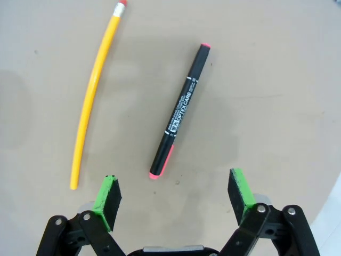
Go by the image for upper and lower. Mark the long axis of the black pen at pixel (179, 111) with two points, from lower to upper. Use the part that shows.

(153, 179) and (206, 43)

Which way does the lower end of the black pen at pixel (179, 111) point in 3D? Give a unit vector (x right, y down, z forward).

(-0.35, 0.91, 0.21)

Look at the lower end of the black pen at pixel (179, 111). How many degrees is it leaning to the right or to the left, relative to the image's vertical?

21 degrees left.

